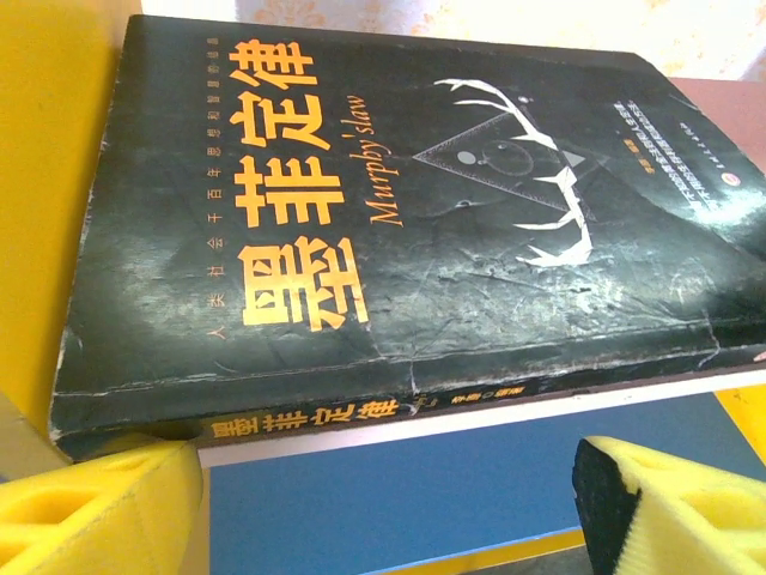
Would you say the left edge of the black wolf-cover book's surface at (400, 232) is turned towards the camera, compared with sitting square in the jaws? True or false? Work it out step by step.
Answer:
Normal (right, down, forward): [0.16, -0.60, -0.78]
Line between the fingertips: [1.00, -0.02, -0.01]
Result: True
